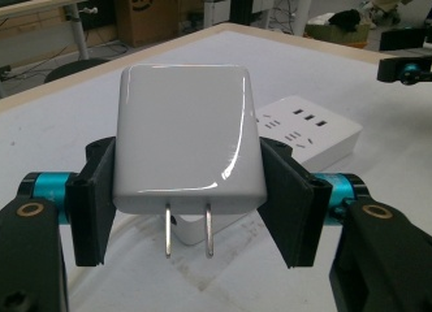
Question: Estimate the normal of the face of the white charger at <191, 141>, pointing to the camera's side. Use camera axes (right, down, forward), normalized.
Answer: [0.16, -0.42, -0.90]

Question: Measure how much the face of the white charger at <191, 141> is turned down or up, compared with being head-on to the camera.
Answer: up by 28 degrees

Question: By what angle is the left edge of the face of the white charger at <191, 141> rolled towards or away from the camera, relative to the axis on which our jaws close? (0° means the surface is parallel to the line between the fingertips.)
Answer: away by 1 degree

